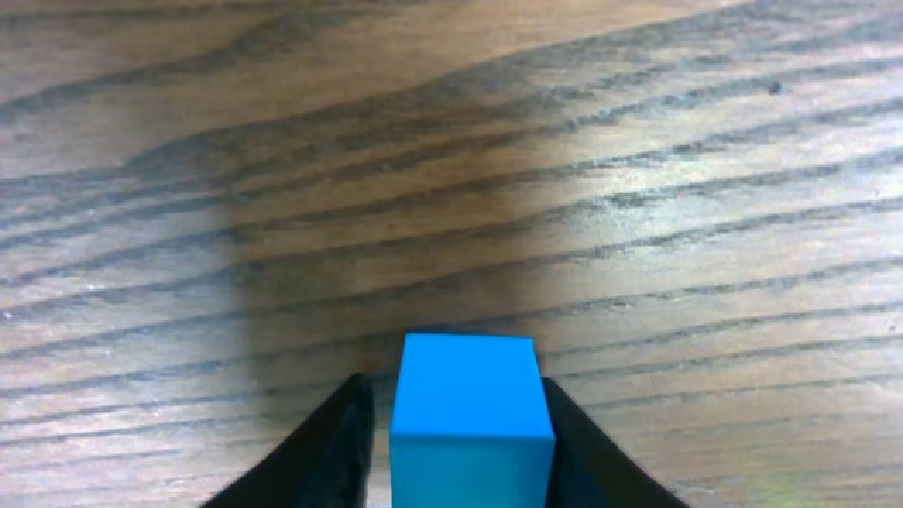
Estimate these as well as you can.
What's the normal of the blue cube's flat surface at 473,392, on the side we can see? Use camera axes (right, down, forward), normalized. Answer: (0.06, -0.89, -0.45)
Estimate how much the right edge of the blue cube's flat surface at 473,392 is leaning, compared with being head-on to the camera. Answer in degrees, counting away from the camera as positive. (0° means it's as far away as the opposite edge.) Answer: 7
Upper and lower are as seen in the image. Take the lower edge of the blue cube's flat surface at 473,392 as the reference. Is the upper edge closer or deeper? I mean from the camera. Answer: Deeper
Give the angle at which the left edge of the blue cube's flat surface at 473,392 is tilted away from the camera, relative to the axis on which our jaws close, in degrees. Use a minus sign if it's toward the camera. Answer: -2
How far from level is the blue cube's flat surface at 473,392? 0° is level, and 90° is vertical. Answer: 88°
